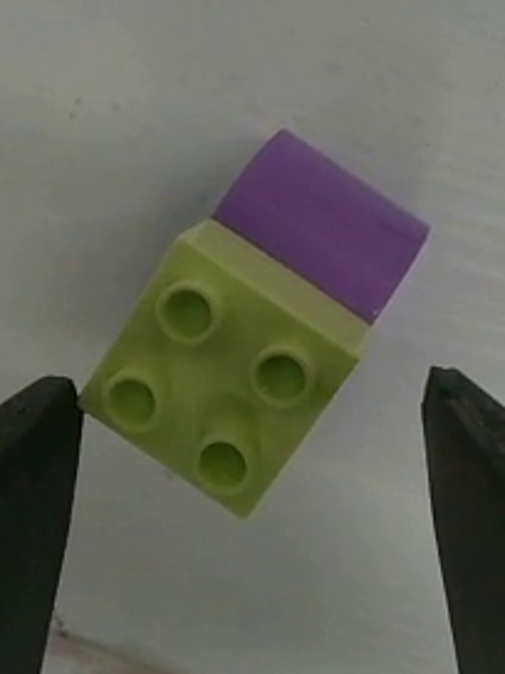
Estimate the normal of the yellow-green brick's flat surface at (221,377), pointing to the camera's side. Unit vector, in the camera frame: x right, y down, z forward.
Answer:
(-0.20, 0.26, -0.95)
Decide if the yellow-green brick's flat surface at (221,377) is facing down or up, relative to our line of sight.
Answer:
down
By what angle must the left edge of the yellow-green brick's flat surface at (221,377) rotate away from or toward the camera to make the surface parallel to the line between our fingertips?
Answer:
turn it toward the camera by 9°
